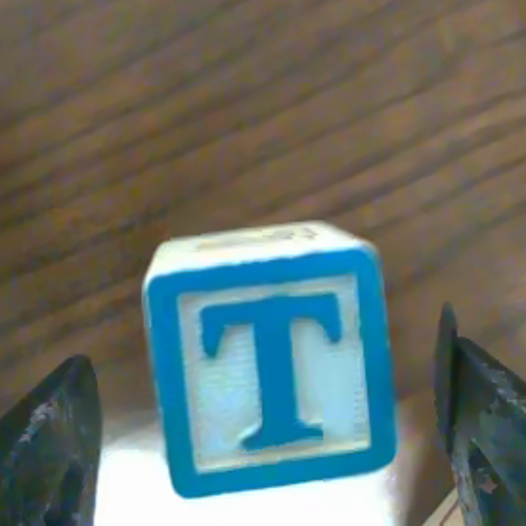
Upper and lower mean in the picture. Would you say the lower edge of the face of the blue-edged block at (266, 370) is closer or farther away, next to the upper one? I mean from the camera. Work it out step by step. Normal (right, down, forward): [0.12, 0.14, -0.98]
Result: farther away
